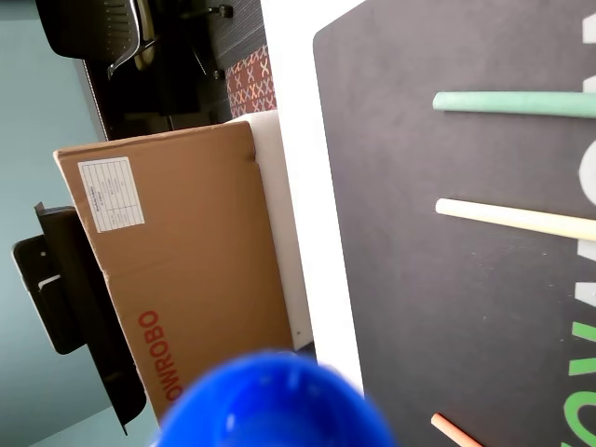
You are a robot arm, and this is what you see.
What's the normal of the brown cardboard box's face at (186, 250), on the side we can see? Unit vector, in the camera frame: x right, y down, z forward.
x=0.57, y=0.19, z=-0.80
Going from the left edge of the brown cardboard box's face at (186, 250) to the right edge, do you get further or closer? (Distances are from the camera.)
further
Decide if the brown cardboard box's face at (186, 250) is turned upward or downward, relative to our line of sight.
downward
